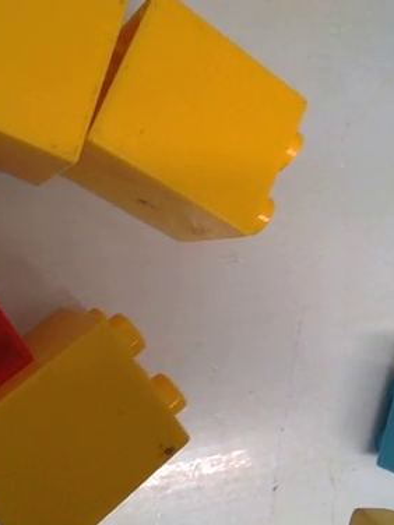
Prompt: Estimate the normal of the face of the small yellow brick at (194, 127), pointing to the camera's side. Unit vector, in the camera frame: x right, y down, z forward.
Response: x=0.47, y=0.01, z=-0.88

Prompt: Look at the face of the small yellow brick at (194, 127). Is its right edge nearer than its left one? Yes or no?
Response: no

